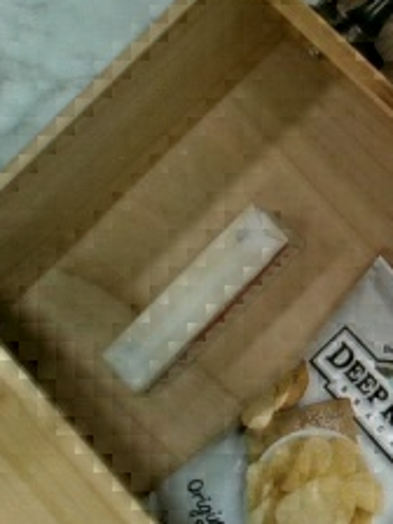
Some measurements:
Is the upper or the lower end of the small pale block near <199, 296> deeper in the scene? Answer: Lower
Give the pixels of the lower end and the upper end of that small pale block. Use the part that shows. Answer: <117, 378> and <273, 221>
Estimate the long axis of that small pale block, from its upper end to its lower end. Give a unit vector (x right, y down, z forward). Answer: x=-0.66, y=0.72, z=0.22
